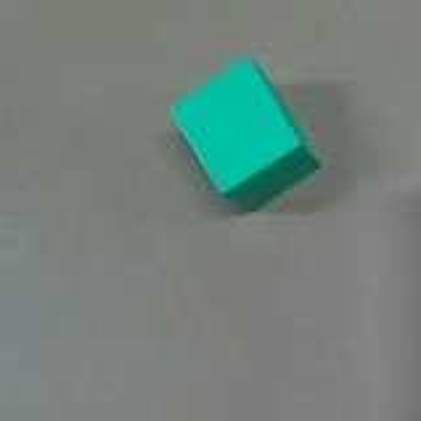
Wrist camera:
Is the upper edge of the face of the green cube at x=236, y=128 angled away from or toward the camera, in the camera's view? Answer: away from the camera
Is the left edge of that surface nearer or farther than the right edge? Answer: farther
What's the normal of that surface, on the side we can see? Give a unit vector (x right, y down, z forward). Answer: x=-0.32, y=-0.12, z=-0.94
